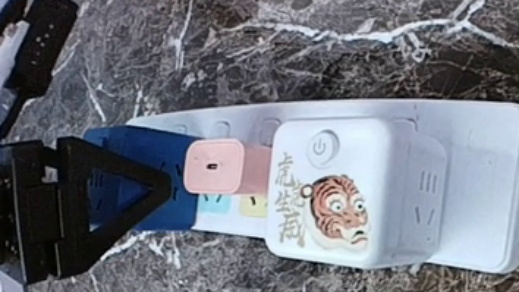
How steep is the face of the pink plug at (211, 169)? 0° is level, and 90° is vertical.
3°

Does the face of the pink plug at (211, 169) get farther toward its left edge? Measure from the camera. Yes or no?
yes

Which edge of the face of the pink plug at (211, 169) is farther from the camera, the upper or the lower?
upper

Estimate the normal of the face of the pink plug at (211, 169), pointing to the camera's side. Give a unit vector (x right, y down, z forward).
x=-0.63, y=-0.17, z=-0.75

